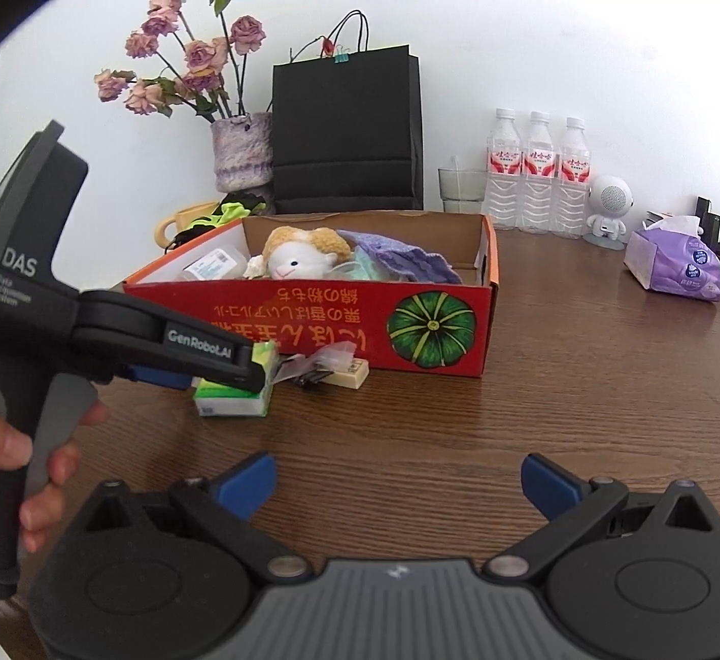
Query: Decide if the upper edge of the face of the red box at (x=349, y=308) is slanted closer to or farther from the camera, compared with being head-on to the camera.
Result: Closer
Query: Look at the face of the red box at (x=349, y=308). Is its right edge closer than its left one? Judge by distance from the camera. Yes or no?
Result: Yes
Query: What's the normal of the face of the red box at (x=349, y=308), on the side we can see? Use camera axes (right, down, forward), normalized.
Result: x=-0.26, y=0.52, z=-0.81
